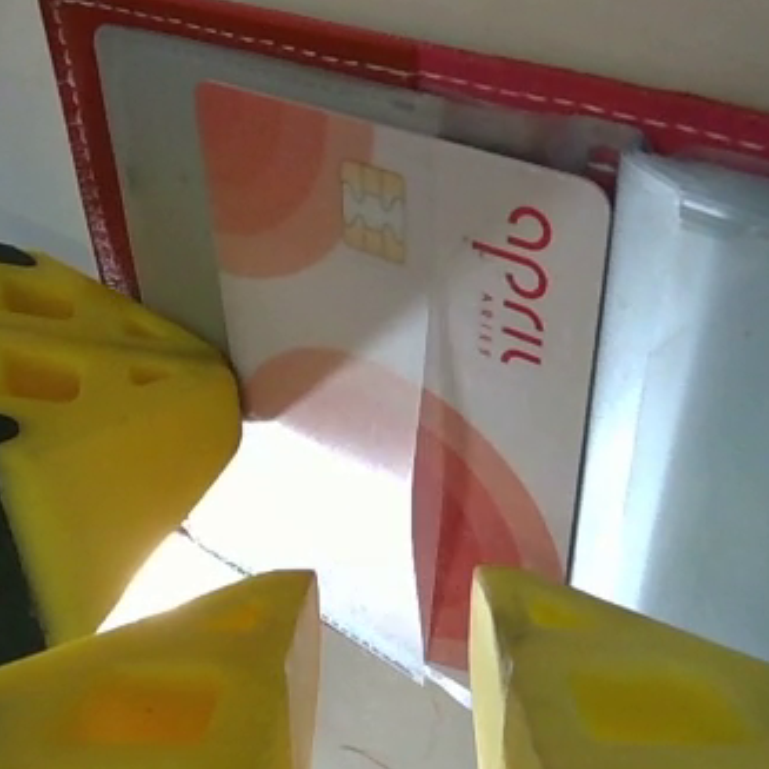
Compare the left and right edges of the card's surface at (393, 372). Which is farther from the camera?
left
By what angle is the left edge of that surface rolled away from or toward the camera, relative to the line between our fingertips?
away by 36°
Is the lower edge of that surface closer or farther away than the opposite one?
farther away
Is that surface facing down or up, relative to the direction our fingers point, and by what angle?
down by 6°
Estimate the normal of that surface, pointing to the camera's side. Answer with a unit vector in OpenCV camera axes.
[-0.59, 0.51, -0.63]
